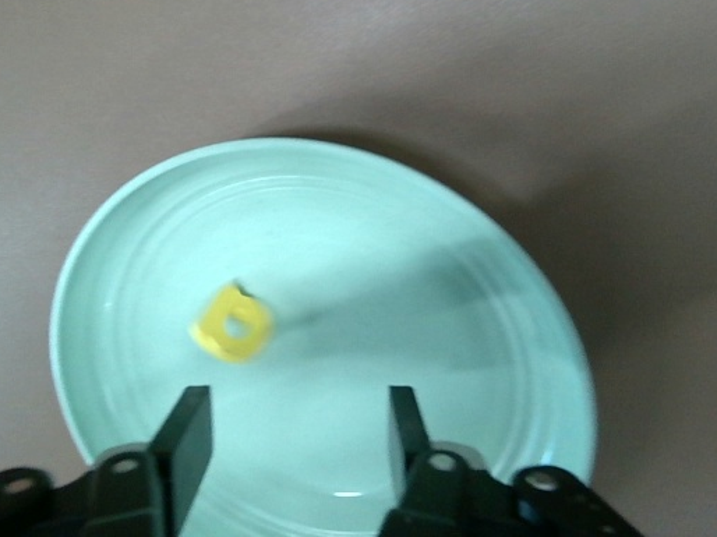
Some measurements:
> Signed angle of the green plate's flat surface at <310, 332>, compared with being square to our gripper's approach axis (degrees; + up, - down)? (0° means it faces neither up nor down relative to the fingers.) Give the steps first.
Normal (right, down, forward): [-0.18, 0.40, -0.90]
Fingers: [-0.05, -0.20, 0.98]
Result: -12
